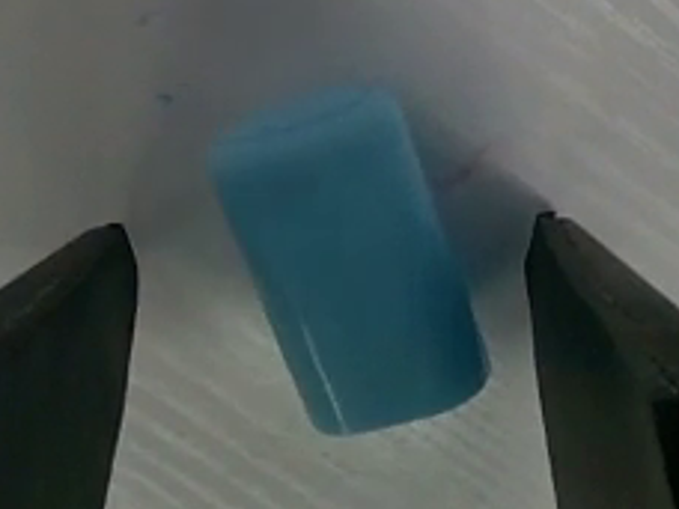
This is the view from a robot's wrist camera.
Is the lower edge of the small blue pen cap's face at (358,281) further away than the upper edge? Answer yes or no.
Yes
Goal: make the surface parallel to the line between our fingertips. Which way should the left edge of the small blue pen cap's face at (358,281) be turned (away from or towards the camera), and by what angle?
Turn it 4° towards the camera
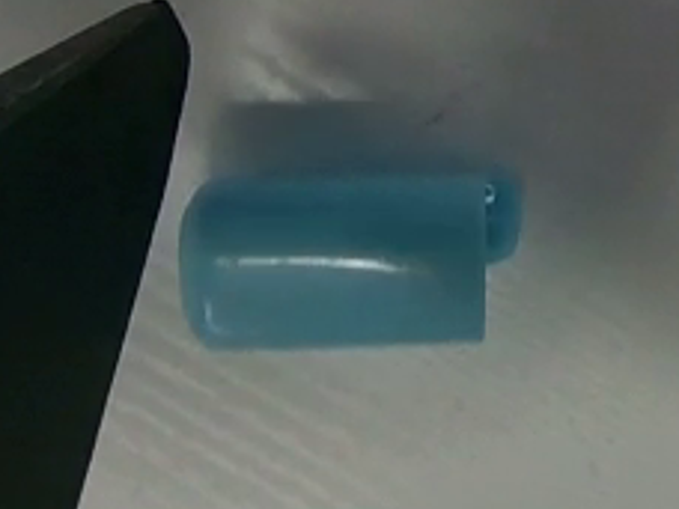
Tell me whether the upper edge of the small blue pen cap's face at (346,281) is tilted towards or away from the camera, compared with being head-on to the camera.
Towards
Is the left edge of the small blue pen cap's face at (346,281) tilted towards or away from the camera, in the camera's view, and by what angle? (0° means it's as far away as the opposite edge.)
7° away
